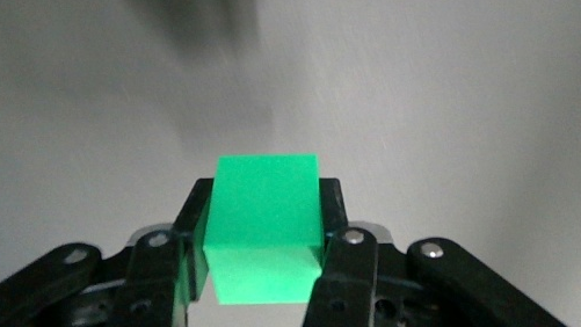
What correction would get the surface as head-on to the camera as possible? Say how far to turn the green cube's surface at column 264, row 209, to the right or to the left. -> Turn it right by 3 degrees
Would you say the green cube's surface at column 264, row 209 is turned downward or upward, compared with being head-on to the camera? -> Up
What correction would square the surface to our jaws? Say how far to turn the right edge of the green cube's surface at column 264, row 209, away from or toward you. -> Turn it toward me by 1 degree
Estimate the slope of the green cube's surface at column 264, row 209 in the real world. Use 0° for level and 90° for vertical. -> 89 degrees
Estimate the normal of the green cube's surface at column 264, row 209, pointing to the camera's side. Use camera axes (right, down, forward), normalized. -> x=-0.01, y=-0.63, z=-0.78
